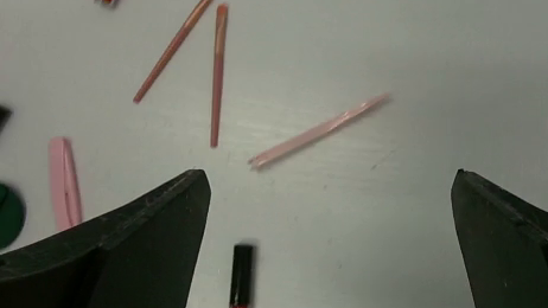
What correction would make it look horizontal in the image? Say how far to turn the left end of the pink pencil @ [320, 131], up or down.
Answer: Turn it 27 degrees up.
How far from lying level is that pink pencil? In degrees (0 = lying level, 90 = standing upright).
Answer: 0 degrees.
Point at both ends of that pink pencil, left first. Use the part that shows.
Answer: [250, 166] and [389, 96]
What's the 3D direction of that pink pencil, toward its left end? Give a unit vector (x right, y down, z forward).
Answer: x=-0.88, y=0.45, z=0.14
